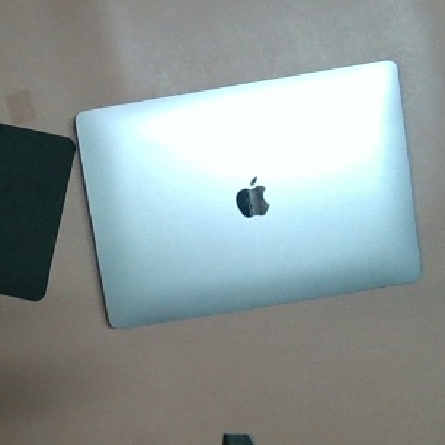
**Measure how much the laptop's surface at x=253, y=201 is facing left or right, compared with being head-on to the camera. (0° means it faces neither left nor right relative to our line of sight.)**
right by 14°

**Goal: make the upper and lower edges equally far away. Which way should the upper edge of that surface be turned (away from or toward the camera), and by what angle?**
turn it away from the camera by 2°

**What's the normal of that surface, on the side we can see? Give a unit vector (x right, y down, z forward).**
x=0.20, y=0.06, z=-0.98

